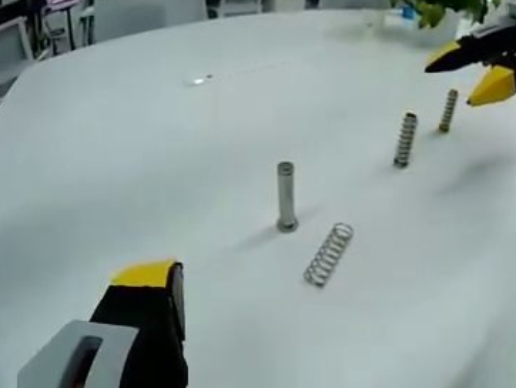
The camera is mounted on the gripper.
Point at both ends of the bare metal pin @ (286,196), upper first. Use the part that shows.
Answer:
(286,161) and (286,231)
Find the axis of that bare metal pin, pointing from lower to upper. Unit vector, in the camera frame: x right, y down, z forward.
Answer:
x=-0.05, y=-0.74, z=-0.67
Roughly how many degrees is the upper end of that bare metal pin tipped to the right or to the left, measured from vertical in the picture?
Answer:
1° to the left
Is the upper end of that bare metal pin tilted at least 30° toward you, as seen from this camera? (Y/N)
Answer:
Y
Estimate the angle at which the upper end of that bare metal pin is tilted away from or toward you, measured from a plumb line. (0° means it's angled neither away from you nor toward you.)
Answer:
1° toward me
